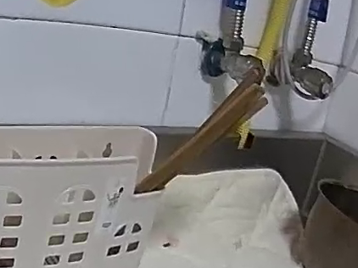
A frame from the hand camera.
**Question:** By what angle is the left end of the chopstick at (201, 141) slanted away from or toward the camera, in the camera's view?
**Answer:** 14° away

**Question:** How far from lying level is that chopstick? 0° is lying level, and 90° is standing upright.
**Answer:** 57°

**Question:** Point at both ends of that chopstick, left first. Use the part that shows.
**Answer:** (137, 195) and (262, 85)

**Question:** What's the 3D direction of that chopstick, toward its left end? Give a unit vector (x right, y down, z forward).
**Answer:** [-0.73, 0.64, 0.26]

